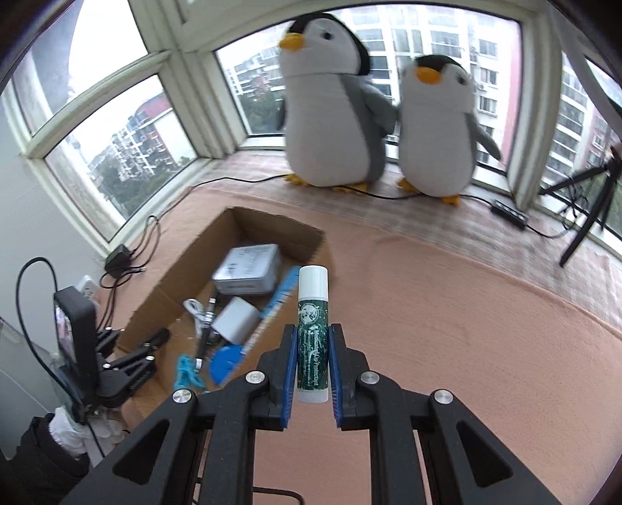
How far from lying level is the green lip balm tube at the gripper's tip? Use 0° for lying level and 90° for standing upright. 12°
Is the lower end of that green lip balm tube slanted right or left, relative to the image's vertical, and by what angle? 1° left
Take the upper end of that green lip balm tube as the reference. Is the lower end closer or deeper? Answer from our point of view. Closer
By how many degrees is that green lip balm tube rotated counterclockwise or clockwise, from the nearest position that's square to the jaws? 2° clockwise
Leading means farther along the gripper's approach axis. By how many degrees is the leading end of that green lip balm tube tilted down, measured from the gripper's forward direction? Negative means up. -52
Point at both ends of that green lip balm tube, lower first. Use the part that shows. 311,403 and 314,265
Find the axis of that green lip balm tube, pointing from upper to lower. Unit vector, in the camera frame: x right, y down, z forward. x=-0.03, y=0.89, z=-0.46
